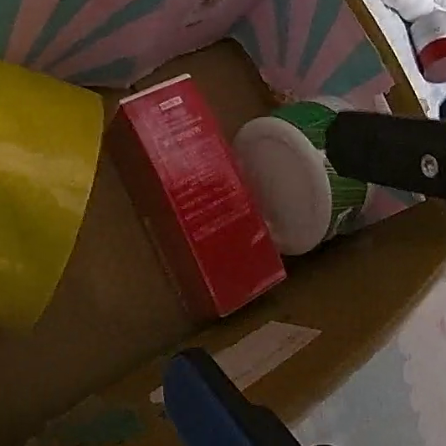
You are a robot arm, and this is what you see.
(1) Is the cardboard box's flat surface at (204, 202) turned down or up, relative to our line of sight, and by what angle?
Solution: 16° up
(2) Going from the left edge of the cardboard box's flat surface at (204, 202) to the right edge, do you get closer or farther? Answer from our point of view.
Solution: Farther
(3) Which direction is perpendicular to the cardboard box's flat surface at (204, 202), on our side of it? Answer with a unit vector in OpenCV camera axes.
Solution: [0.48, -0.20, -0.85]
